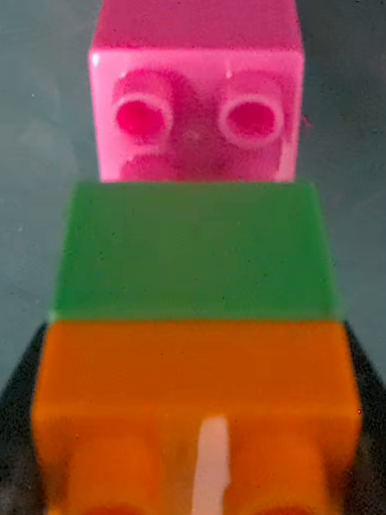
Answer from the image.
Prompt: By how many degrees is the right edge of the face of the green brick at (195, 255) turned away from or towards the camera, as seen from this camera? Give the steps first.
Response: Normal (right, down, forward): [0.06, -0.52, -0.85]
Result: Away by 4 degrees

